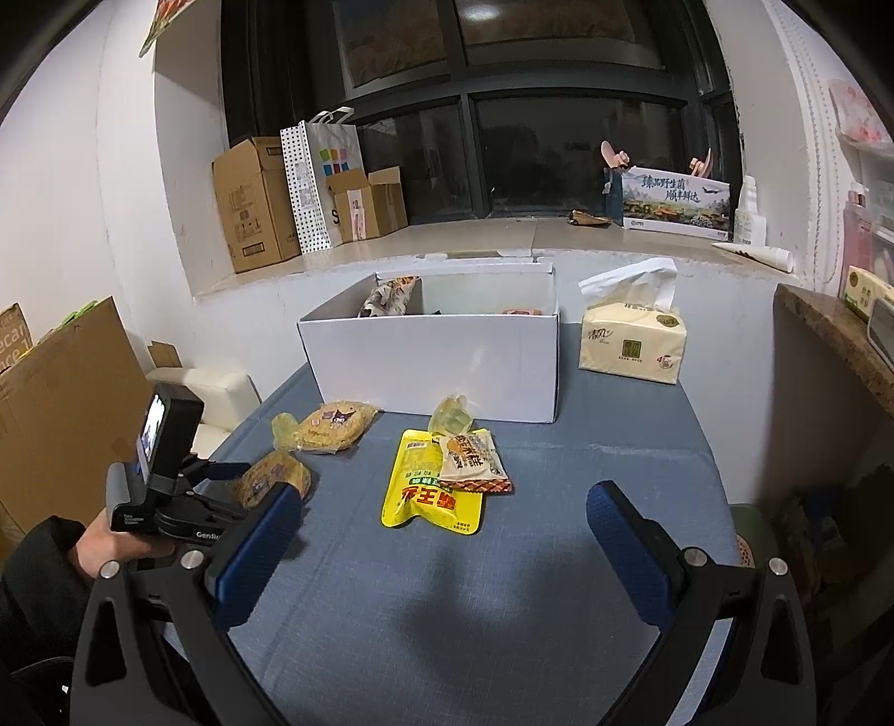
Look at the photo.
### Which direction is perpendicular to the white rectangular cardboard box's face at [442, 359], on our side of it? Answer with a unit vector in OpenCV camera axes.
(-0.27, 0.50, -0.82)

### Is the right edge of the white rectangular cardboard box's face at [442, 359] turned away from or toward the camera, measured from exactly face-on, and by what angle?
19 degrees toward

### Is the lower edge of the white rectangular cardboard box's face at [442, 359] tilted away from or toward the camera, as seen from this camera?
away

